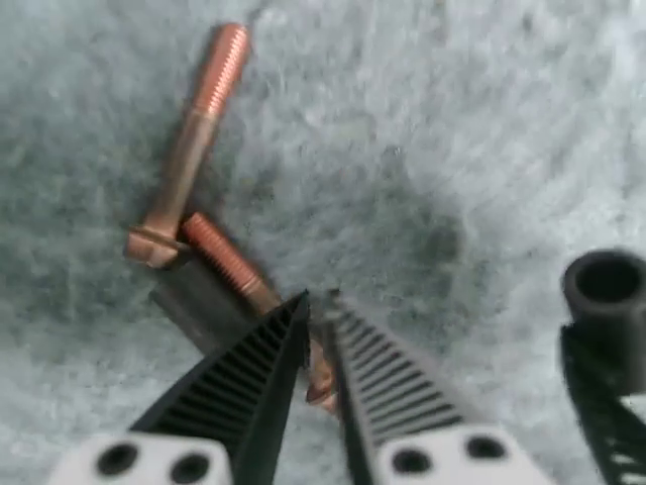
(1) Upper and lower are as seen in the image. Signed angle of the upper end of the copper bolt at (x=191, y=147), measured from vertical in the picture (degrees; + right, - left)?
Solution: 21
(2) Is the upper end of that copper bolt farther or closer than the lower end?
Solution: farther
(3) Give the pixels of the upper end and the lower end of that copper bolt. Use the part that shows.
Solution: (x=239, y=24) and (x=146, y=265)
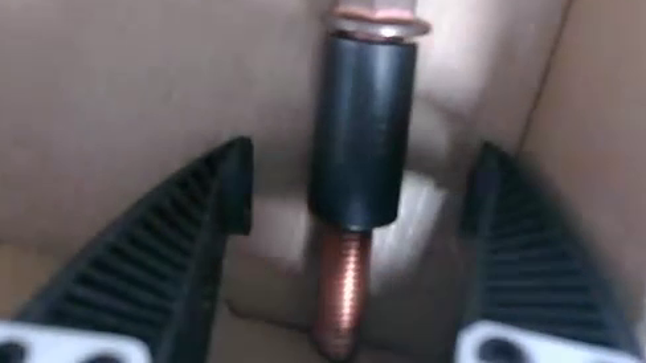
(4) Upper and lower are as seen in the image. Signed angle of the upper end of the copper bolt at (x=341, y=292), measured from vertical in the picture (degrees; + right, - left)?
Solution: 9
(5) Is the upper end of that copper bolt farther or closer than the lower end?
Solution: closer
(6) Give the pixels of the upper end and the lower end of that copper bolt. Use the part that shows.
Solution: (x=351, y=228) and (x=331, y=360)
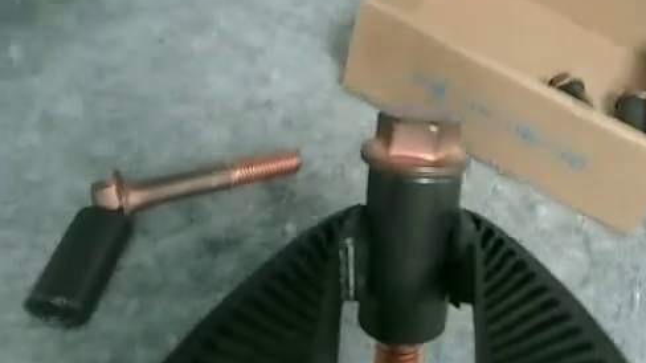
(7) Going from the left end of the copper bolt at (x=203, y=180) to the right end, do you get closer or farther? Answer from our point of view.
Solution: farther
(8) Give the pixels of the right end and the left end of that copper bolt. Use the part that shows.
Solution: (x=301, y=159) and (x=92, y=204)
